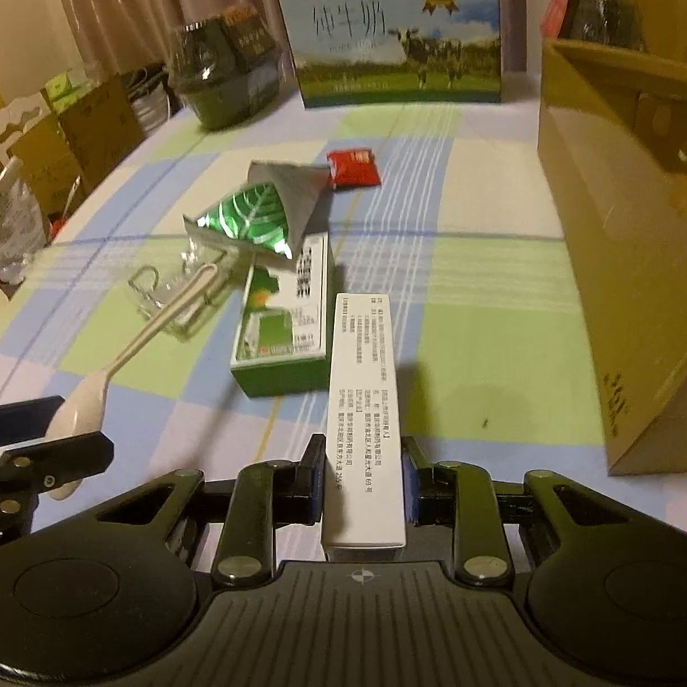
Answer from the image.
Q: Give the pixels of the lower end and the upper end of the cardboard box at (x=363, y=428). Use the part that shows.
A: (x=365, y=561) and (x=362, y=294)
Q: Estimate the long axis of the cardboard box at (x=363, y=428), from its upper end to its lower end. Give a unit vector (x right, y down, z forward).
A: (-0.03, 0.70, -0.72)
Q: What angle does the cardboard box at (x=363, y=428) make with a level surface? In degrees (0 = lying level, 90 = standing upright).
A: 8 deg
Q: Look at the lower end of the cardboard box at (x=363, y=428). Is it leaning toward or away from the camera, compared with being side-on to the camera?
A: toward
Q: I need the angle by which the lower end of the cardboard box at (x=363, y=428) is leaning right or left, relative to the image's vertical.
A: 0 deg
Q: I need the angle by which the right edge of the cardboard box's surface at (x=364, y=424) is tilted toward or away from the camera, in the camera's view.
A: toward by 1 deg
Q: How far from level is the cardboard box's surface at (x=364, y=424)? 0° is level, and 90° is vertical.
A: 11 deg
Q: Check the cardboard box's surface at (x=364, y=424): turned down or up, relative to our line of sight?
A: up
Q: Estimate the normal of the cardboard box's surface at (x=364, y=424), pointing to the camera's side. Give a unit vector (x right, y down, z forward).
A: (-0.04, -0.72, -0.69)
